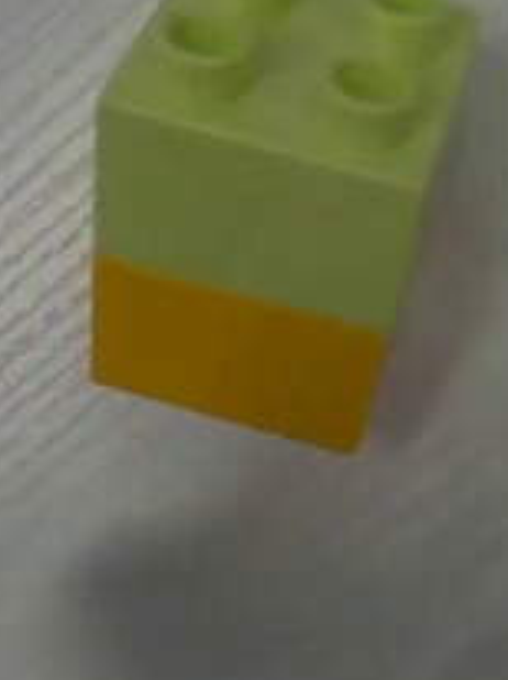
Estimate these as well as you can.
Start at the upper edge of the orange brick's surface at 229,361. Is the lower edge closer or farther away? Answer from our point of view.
Farther away.
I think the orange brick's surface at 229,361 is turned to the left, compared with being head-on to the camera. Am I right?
Yes.
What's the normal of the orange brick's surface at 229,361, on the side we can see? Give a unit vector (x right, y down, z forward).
[-0.26, 0.66, -0.71]
